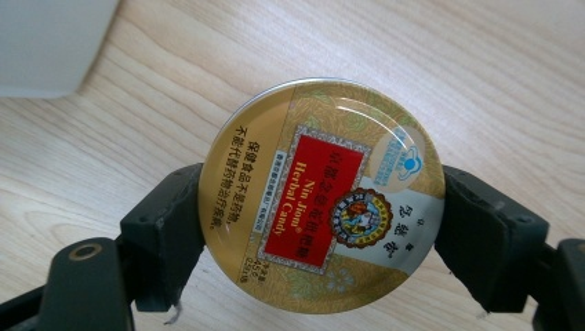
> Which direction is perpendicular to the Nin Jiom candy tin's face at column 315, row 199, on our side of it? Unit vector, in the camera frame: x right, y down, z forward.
x=0.00, y=0.21, z=-0.98
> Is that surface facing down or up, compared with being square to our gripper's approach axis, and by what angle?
up by 6 deg
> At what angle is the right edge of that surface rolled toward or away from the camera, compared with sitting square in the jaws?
toward by 1 deg
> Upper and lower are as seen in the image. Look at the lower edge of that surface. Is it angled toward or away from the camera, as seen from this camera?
away
